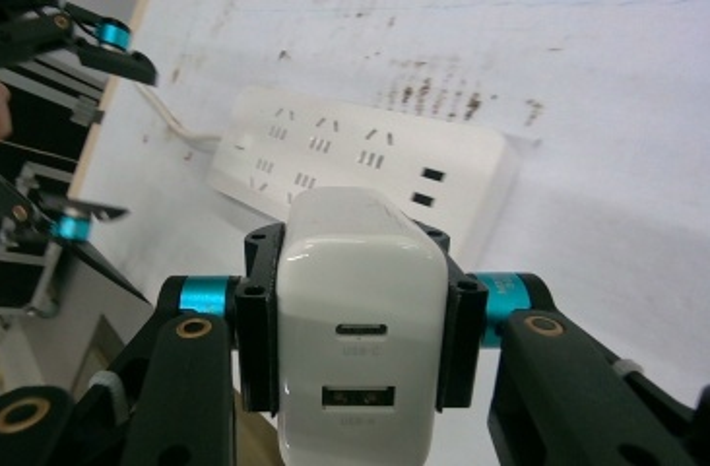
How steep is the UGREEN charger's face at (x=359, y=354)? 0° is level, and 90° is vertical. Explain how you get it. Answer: Normal (right, down, forward): (0.11, 0.25, -0.96)
Up: (-0.52, -0.20, -0.83)
Result: 46°
